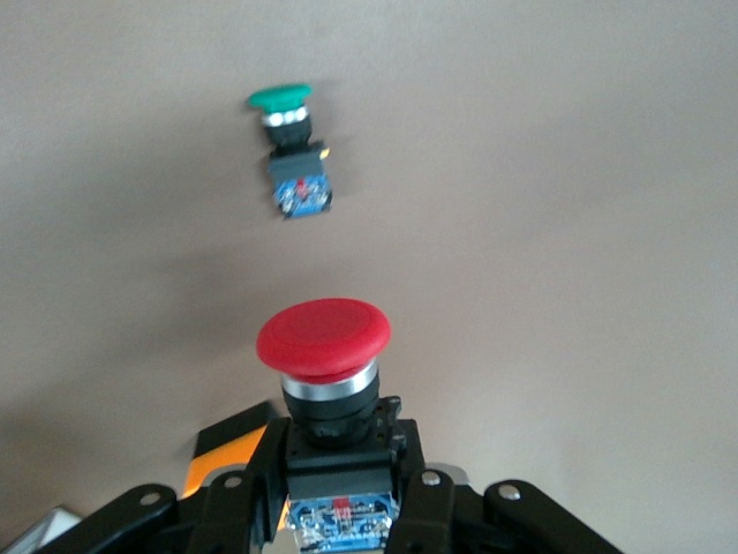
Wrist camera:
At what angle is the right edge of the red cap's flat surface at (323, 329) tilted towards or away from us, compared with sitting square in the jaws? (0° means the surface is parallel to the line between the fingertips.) Towards by 2°.
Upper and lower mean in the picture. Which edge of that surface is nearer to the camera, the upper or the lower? Lower.
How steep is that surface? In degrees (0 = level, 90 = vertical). 90°.
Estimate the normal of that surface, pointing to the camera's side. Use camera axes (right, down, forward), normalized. [-0.05, -0.90, -0.44]
